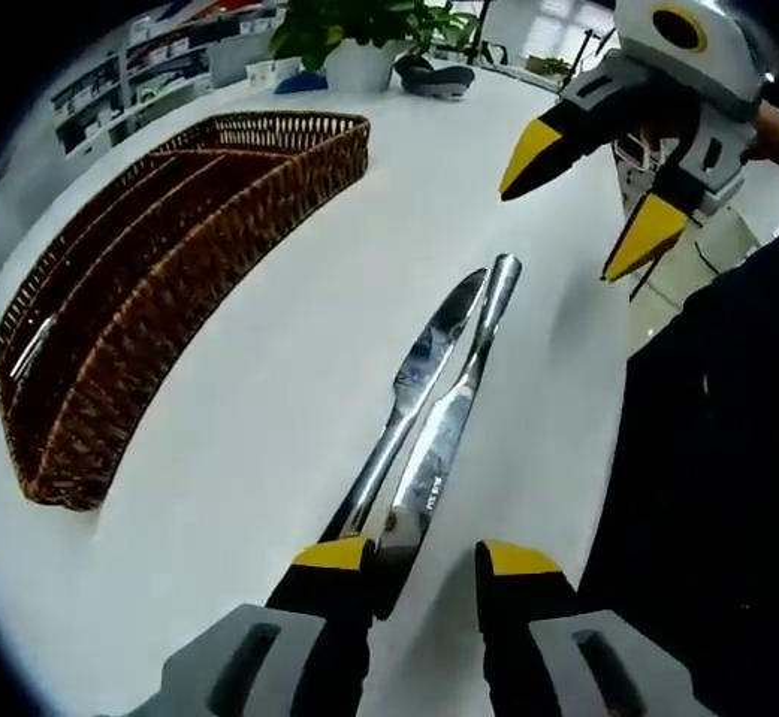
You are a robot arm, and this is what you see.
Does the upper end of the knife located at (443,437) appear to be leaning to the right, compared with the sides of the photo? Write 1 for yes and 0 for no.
1
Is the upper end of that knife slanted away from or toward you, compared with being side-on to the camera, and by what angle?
29 degrees away
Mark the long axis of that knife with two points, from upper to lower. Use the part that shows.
(511,255) and (368,613)
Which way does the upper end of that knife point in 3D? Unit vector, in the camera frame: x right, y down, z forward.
x=0.42, y=-0.77, z=0.47
